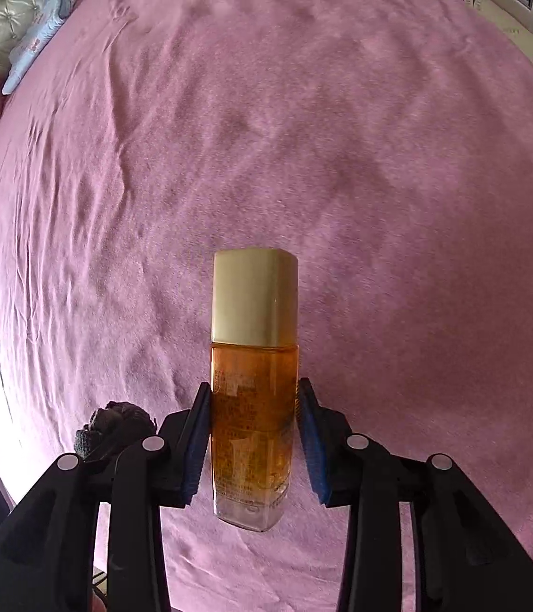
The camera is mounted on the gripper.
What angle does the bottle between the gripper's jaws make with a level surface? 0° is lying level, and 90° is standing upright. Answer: 4 deg
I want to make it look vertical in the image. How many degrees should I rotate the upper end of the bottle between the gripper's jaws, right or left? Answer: 0 deg
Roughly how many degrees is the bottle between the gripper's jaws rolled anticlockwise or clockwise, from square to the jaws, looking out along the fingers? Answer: 0 deg
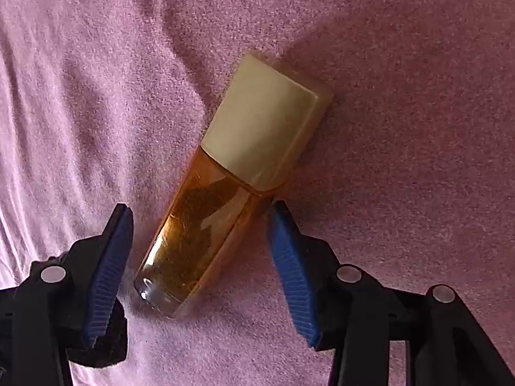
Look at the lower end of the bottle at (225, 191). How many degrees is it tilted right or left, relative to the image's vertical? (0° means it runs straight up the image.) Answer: left by 29 deg
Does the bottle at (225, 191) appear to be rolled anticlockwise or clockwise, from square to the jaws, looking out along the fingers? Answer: clockwise
